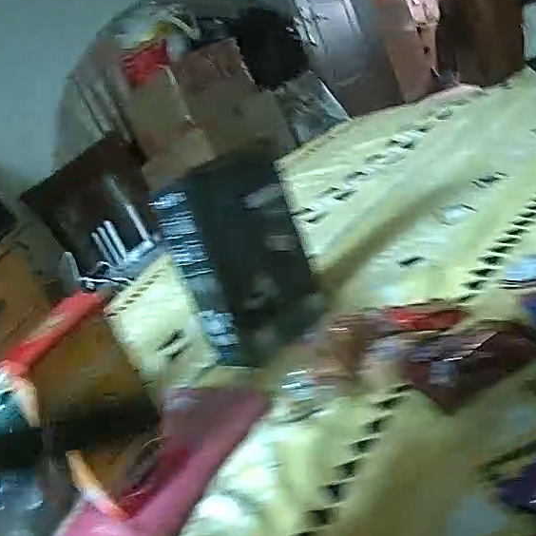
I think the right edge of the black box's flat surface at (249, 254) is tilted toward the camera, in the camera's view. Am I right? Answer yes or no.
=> No.
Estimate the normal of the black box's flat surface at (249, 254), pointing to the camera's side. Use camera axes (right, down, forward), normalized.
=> (0.47, -0.04, -0.88)
